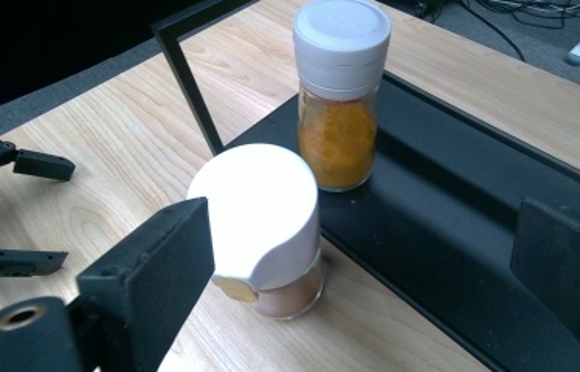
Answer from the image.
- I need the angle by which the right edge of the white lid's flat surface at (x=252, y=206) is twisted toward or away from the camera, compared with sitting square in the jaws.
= 0°
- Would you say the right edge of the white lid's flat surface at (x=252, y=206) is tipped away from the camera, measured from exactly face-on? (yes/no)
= No
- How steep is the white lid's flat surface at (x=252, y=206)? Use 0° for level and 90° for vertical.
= 1°
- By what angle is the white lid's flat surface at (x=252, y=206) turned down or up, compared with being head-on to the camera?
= 31° up
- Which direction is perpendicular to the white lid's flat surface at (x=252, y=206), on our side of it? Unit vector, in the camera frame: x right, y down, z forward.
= x=-0.09, y=-0.56, z=-0.82
